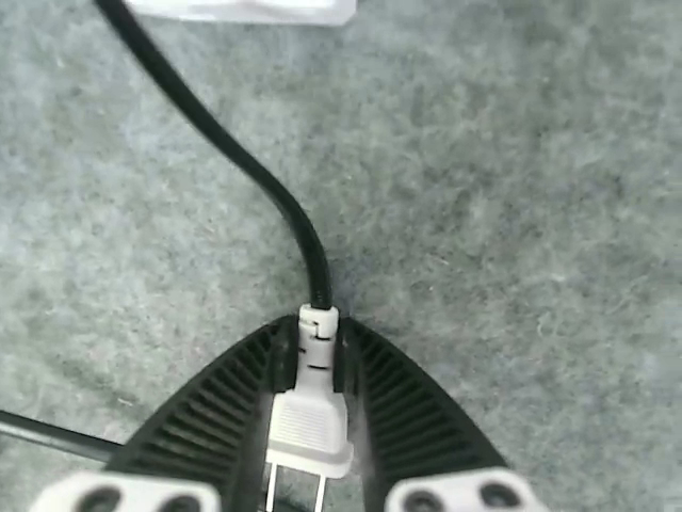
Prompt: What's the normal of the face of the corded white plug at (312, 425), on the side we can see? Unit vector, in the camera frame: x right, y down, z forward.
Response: (-0.03, 0.16, -0.99)

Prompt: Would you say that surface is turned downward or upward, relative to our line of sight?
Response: down

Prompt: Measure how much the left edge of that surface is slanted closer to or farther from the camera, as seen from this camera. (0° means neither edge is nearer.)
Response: 5 degrees farther

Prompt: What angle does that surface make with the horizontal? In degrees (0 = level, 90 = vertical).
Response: 7 degrees

